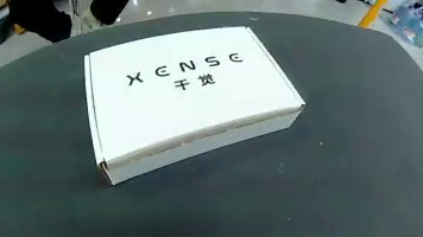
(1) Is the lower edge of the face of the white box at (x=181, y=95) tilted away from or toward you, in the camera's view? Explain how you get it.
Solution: Normal (right, down, forward): [0.14, -0.58, -0.80]
Result: Toward.
